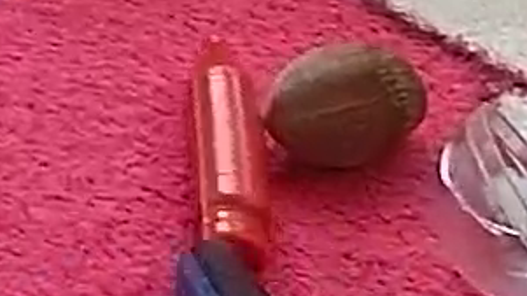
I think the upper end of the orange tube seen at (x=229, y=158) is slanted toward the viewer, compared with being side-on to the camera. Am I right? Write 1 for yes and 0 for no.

0

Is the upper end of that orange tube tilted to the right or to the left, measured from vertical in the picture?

Left.

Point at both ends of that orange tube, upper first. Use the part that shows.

(x=212, y=46) and (x=245, y=270)

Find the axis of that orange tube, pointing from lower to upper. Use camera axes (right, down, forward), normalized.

[-0.13, -0.74, 0.66]

